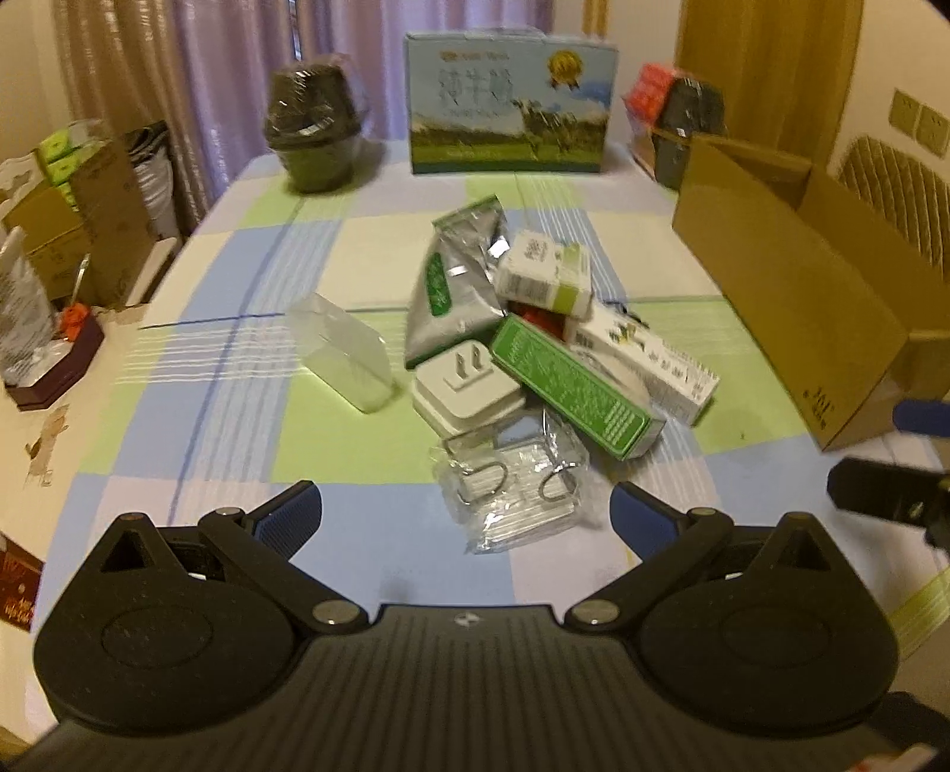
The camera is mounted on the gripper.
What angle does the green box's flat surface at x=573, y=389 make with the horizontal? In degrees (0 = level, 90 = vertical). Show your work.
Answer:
Normal (right, down, forward): [-0.55, -0.11, -0.83]
Up: [0.02, -0.64, -0.76]
Result: 46°
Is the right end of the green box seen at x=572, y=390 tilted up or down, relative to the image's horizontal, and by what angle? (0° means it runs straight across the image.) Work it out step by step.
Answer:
Ends: right x=647, y=450; left x=496, y=331
Result: 38° down
